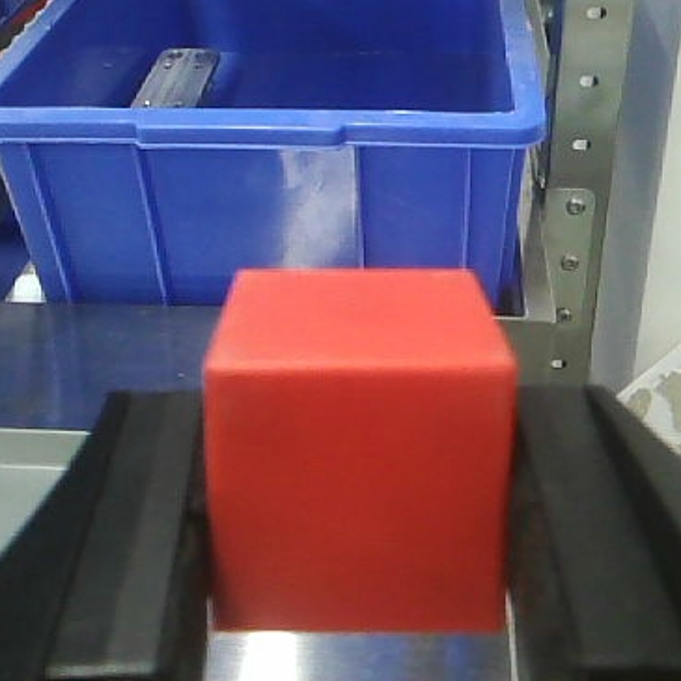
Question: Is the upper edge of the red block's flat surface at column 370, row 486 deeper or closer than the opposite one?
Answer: Closer

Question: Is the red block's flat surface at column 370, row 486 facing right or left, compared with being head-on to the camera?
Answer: Right

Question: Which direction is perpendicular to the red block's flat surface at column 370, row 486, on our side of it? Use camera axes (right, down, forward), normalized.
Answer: x=0.09, y=0.56, z=-0.82

